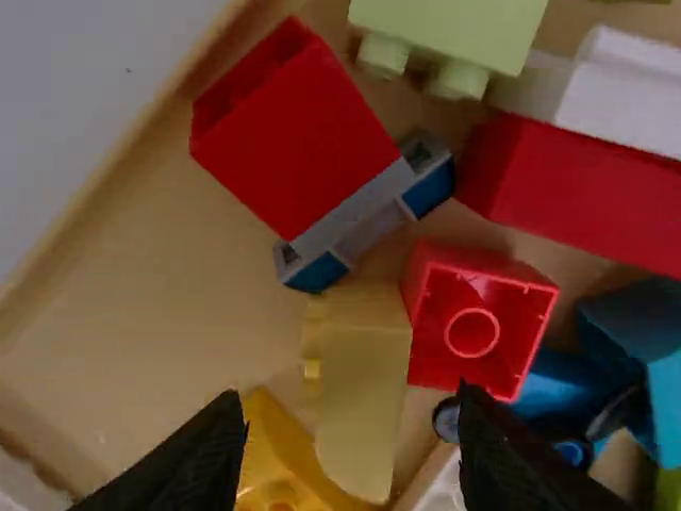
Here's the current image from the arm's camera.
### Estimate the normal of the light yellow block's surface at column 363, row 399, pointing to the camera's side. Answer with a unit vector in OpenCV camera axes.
(-0.04, 0.29, -0.95)

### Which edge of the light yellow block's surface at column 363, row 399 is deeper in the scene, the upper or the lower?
Lower

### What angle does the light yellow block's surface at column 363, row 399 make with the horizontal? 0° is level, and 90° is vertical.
3 degrees

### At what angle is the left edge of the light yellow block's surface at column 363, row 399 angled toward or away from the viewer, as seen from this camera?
0 degrees

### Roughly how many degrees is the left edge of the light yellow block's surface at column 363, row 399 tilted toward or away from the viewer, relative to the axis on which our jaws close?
Away by 1 degree

